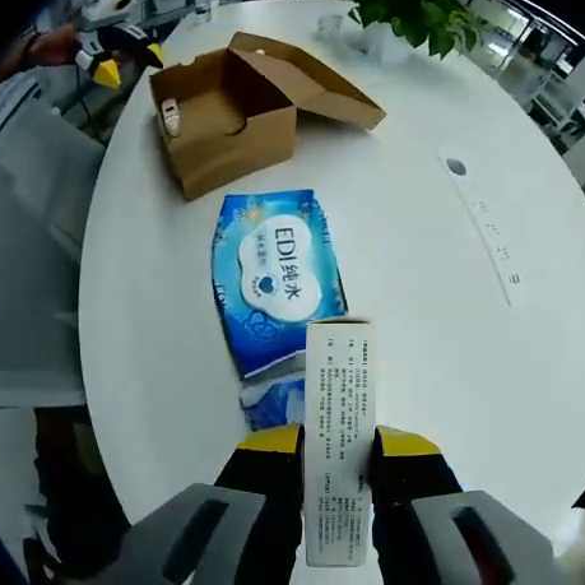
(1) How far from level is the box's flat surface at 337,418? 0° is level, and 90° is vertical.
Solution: 9 degrees.
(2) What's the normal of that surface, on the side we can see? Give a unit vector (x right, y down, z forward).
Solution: (-0.14, -0.28, -0.95)
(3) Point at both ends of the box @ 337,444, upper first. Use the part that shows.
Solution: 340,317 and 333,566
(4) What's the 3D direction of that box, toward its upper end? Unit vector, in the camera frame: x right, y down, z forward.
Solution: (0.07, -0.96, 0.27)
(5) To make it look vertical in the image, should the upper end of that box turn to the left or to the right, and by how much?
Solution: Turn it left by 2 degrees.
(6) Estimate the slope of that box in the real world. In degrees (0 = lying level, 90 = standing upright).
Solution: 2 degrees.
